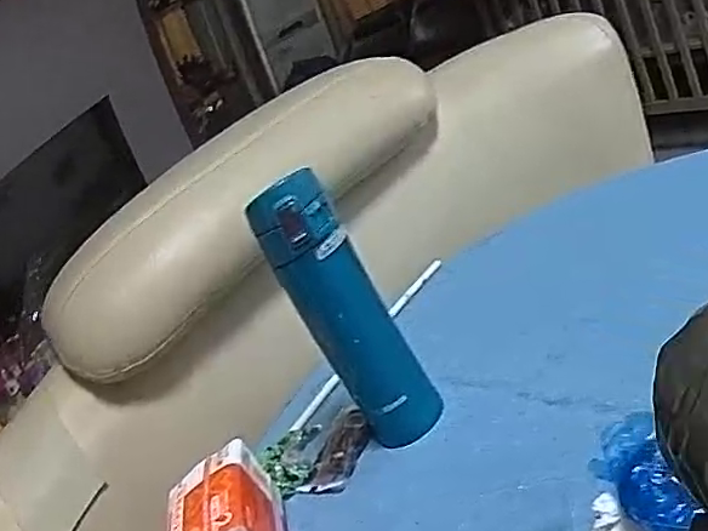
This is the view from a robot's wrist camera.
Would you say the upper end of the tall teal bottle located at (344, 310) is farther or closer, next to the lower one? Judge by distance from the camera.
closer
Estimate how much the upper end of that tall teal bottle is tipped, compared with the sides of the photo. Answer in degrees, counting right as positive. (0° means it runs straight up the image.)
-29
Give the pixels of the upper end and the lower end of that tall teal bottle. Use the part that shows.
(278, 180) and (421, 436)
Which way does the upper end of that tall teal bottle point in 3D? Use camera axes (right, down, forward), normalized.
x=-0.48, y=-0.83, z=-0.29
